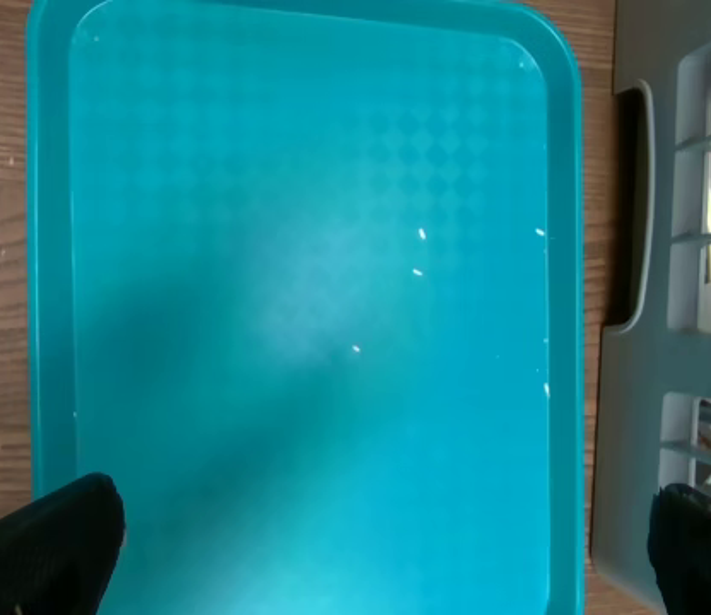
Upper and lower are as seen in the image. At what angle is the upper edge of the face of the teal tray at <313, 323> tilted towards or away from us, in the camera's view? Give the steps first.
Normal (right, down, forward): [0.19, 0.01, -0.98]
Result: 2° towards
